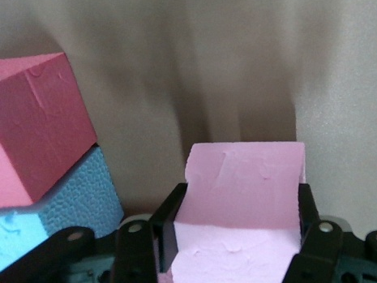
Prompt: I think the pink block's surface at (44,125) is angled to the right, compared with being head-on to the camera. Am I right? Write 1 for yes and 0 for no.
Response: 1

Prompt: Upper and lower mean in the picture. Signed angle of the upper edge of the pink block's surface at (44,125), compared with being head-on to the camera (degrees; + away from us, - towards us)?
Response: 5

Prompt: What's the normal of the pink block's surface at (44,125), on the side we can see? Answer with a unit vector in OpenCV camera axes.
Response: [0.94, -0.06, -0.33]

